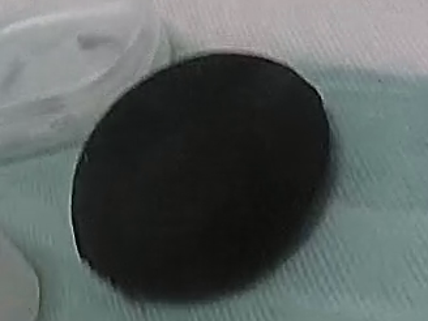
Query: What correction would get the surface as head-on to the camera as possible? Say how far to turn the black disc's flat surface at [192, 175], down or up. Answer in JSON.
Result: {"turn": "down", "degrees": 32}
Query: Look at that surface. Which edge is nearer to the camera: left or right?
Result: The right edge
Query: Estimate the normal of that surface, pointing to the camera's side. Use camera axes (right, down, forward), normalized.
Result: [-0.40, -0.50, -0.77]
